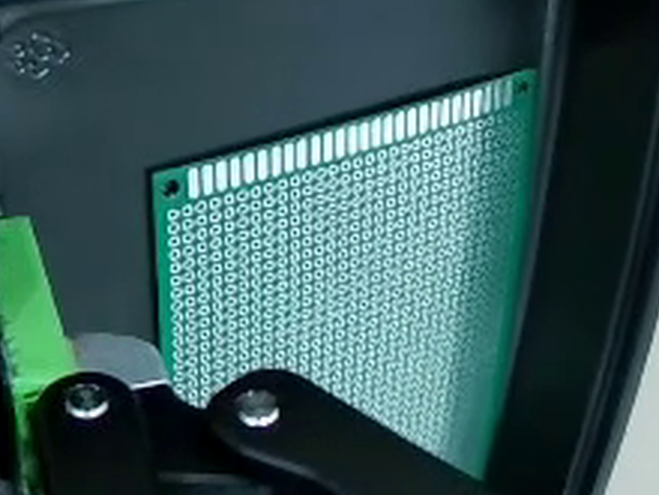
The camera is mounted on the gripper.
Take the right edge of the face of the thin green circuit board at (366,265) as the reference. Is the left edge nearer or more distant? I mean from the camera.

Nearer

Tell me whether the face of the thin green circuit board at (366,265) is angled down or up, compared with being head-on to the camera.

Down

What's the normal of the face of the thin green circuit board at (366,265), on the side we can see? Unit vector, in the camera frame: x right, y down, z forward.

(0.47, 0.48, -0.74)

